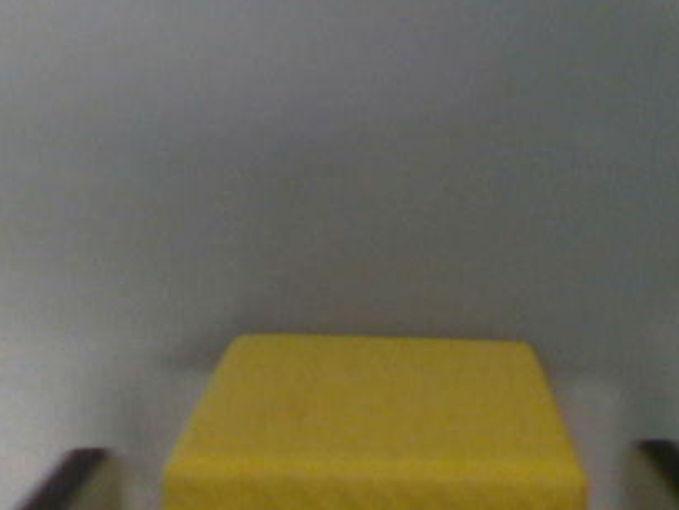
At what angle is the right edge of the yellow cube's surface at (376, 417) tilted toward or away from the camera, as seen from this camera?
away from the camera by 3°
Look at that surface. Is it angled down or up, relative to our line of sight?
up
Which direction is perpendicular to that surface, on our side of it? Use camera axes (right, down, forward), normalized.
(0.01, -0.96, -0.27)
